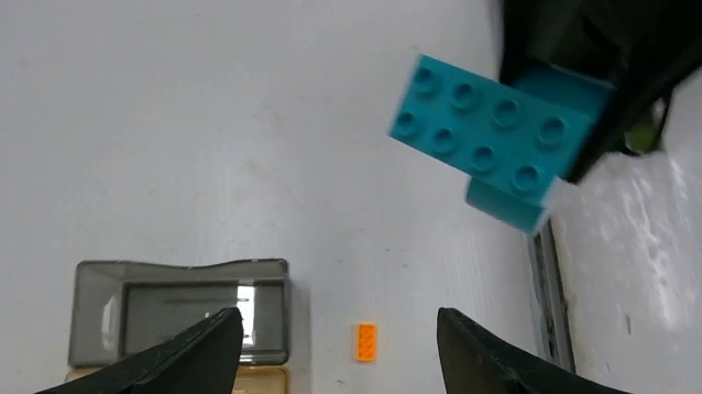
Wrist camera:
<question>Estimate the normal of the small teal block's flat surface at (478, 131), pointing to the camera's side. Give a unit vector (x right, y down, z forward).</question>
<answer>(-0.52, 0.05, -0.85)</answer>
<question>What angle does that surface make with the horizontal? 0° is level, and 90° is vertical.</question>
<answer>41 deg</answer>
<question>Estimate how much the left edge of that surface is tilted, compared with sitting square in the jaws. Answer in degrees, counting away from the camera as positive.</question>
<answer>31</answer>
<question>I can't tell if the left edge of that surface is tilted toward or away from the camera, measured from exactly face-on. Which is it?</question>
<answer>Away</answer>
